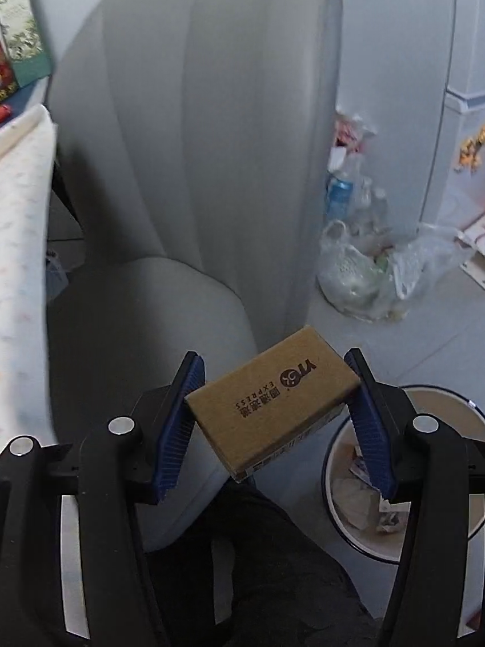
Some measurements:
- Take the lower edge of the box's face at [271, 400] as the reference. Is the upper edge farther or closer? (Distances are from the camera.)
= Farther.
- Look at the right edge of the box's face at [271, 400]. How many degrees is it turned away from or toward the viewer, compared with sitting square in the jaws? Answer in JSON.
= {"direction": "away", "degrees": 3}
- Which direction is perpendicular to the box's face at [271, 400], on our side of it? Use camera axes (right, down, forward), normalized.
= [-0.01, -0.48, -0.88]
